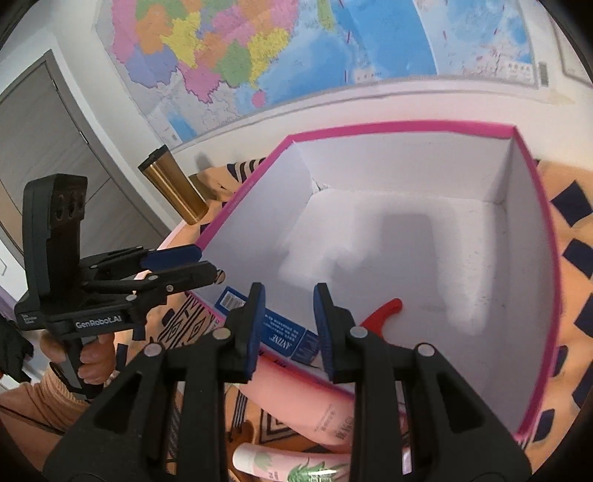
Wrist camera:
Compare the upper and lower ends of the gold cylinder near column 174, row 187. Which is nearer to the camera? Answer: upper
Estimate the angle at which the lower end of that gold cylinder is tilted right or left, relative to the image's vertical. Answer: 39° right
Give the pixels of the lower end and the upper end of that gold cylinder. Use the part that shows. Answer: column 201, row 219 and column 149, row 154
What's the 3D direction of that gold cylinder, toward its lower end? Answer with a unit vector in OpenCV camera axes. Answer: x=0.38, y=0.63, z=0.68
